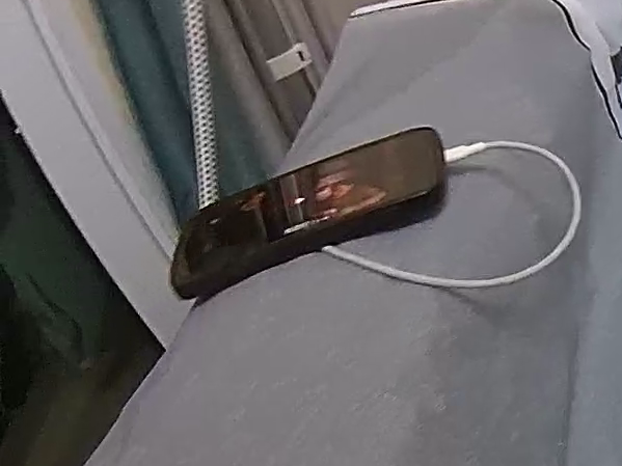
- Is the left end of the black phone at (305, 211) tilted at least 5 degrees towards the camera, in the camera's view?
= No
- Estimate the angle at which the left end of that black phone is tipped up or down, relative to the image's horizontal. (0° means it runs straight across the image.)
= Down by 21 degrees
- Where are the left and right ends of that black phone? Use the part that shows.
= (167, 269) and (448, 161)
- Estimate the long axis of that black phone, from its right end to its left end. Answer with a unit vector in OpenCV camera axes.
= [-0.93, 0.30, 0.23]
